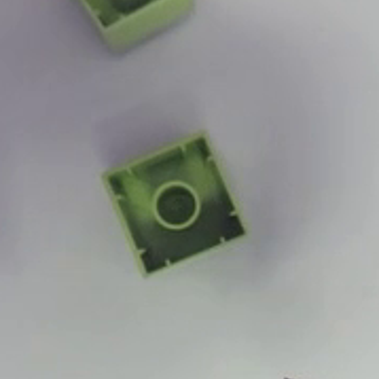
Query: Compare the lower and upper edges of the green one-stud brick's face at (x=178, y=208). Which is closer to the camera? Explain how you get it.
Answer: Normal (right, down, forward): (-0.05, -0.24, -0.97)
Result: The lower edge
